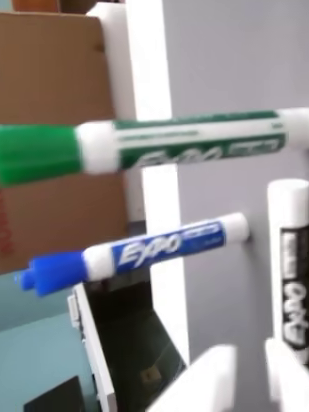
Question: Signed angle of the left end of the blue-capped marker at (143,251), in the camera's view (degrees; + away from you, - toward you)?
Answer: -13

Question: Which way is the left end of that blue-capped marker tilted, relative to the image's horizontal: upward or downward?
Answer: downward

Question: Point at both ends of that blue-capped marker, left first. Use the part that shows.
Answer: (15,282) and (248,226)

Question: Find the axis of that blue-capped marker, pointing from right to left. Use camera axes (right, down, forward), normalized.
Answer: (-0.95, 0.17, -0.25)

